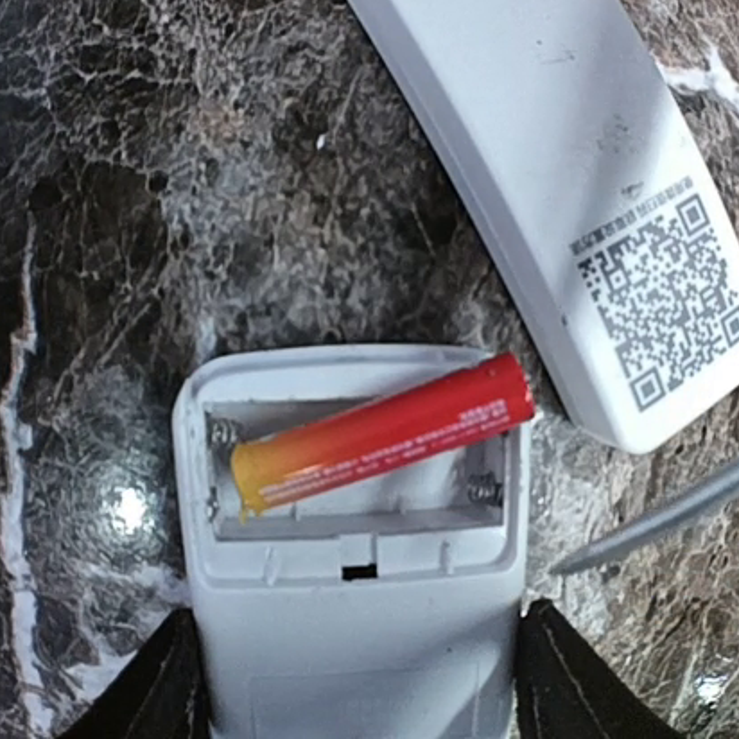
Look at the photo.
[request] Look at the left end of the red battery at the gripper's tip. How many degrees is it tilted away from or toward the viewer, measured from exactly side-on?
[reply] Away by 8 degrees
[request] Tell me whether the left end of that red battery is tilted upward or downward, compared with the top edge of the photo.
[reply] Down
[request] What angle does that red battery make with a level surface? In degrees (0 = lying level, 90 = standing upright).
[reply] 10 degrees
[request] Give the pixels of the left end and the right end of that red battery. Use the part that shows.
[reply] 237,487 and 527,382
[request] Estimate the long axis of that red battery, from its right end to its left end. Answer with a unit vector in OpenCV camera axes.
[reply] (-0.93, 0.35, 0.12)
